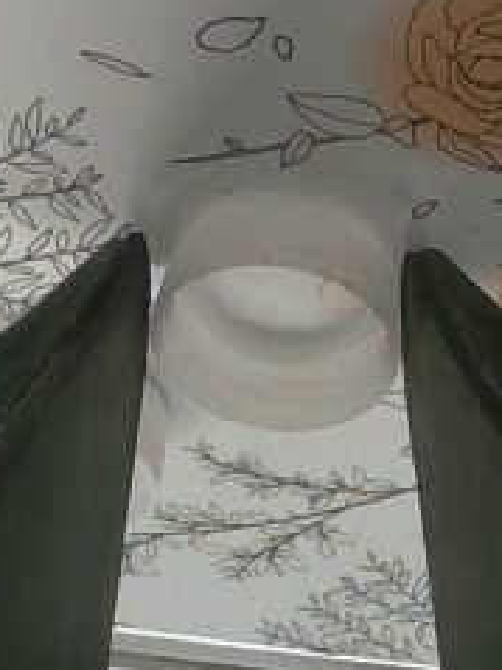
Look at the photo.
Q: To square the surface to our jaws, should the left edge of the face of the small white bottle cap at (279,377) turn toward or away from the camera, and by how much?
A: turn it 7° toward the camera
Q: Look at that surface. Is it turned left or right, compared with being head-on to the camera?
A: left
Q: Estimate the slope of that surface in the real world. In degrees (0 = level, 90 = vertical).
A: 8°
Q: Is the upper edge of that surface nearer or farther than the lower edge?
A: nearer
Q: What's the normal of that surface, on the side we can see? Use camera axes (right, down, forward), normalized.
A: x=-0.14, y=0.63, z=-0.77
